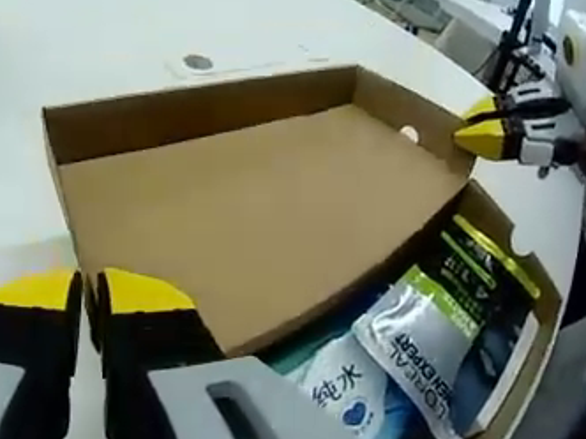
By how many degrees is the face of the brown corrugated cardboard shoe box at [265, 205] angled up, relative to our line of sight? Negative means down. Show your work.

Normal (right, down, forward): [0.30, -0.69, -0.66]
Result: 48

